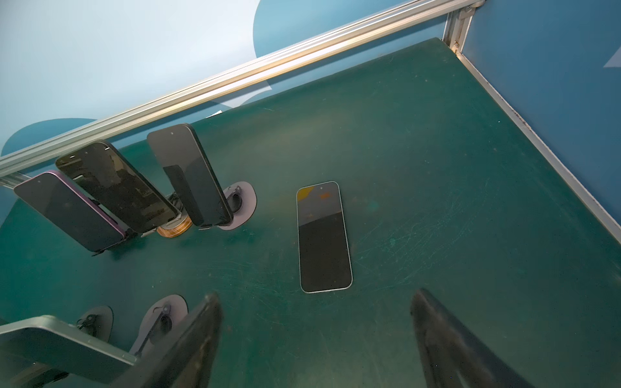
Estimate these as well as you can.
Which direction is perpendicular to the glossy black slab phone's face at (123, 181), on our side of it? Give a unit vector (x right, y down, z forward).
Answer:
(0.11, 0.63, -0.77)
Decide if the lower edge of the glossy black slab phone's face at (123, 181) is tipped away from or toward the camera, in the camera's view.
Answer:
away from the camera
